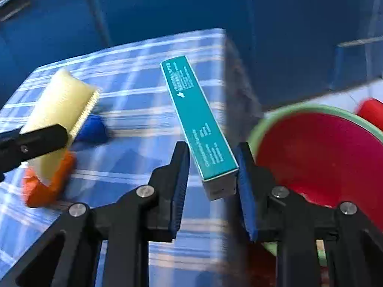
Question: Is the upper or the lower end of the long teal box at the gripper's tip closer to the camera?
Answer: Lower

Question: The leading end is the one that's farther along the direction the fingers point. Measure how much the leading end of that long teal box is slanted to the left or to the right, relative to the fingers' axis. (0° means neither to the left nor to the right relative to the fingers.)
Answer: 22° left

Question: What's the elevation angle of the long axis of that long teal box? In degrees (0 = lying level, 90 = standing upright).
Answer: 8°

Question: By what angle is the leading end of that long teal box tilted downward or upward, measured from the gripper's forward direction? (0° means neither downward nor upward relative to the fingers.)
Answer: 30° up

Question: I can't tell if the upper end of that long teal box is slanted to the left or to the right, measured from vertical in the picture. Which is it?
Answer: Left

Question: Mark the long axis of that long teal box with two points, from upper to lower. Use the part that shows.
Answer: 173,57 and 229,196

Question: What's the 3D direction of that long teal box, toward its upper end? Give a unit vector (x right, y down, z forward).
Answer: x=-0.28, y=-0.80, z=0.52

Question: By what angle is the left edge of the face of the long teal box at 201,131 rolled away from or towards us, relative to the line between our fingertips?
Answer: 4° away

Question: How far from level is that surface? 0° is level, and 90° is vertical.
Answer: 8°

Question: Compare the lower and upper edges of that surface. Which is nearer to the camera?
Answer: Lower

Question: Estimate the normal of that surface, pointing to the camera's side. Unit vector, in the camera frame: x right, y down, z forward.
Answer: x=-0.13, y=-0.53, z=-0.84

